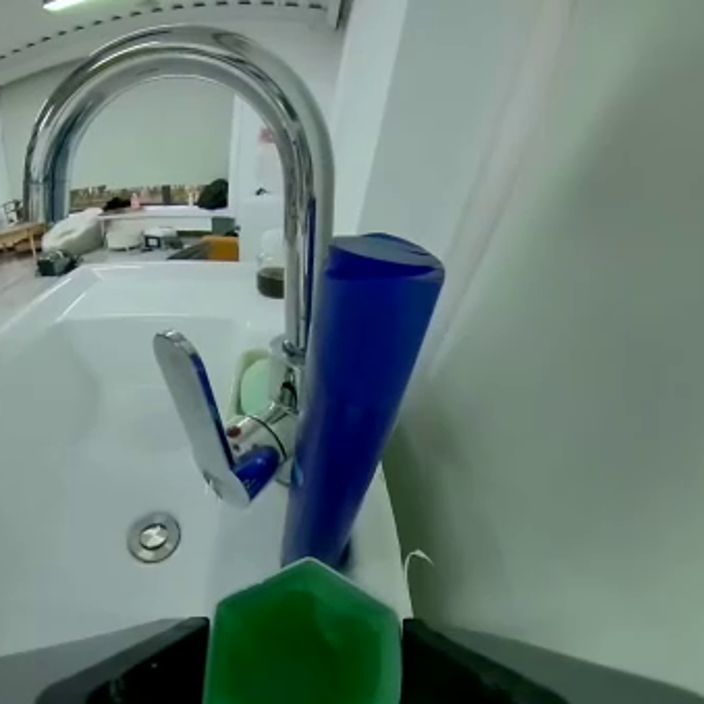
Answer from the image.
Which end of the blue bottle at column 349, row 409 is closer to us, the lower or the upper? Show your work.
Ends: upper column 391, row 236; lower column 305, row 569
Axis, lower to upper (right, down, forward): x=0.20, y=-0.89, z=-0.41
Result: upper

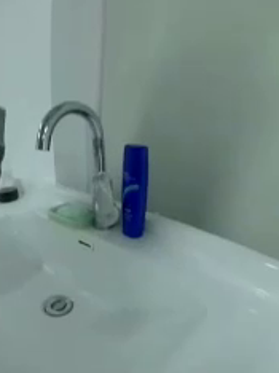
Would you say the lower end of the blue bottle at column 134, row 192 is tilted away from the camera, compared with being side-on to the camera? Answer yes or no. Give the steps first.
Ends: lower column 132, row 237; upper column 136, row 145
Axis, upper to lower (right, down, forward): x=-0.06, y=0.96, z=0.28
Result: yes

